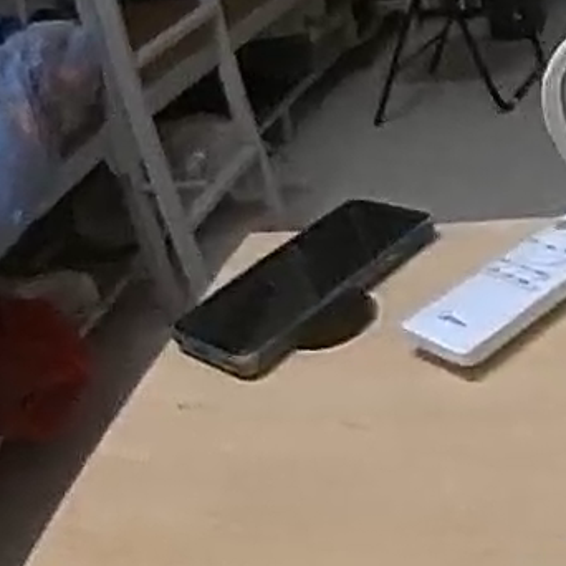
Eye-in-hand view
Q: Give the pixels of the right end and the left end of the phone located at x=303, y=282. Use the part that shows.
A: x=421, y=202 and x=189, y=364
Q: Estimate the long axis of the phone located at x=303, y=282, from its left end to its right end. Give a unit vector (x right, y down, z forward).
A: [0.75, -0.48, 0.46]
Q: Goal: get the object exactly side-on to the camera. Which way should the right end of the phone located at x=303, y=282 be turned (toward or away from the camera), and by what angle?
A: turn it 29° toward the camera
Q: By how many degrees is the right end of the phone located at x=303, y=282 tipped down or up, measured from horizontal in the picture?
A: 35° up
